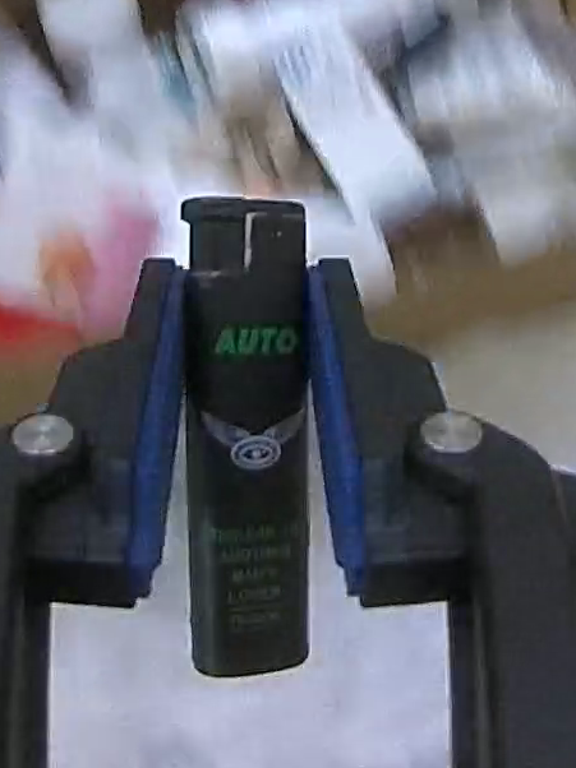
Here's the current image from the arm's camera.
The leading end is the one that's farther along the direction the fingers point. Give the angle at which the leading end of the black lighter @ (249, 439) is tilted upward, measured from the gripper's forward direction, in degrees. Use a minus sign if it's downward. 70
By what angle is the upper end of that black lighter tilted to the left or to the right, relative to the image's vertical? 1° to the left.
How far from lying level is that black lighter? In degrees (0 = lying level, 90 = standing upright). 32°.
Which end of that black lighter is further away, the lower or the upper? The lower end.
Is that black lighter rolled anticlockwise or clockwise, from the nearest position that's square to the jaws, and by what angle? 2° anticlockwise.
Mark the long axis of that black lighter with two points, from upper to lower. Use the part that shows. (243, 198) and (254, 677)
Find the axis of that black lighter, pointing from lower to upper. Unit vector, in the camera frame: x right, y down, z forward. x=-0.01, y=-0.95, z=-0.31
